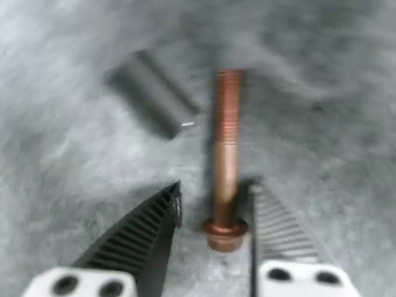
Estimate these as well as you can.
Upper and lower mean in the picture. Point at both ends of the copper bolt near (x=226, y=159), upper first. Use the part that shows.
(x=230, y=69) and (x=222, y=252)
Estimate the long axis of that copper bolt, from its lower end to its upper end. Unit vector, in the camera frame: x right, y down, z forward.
x=0.03, y=-0.99, z=-0.16
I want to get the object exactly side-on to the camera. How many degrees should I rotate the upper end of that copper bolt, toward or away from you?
Turn it 12° away from me
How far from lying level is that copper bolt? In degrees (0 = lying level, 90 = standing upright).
5°
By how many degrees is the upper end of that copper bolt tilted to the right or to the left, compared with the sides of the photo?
2° to the right
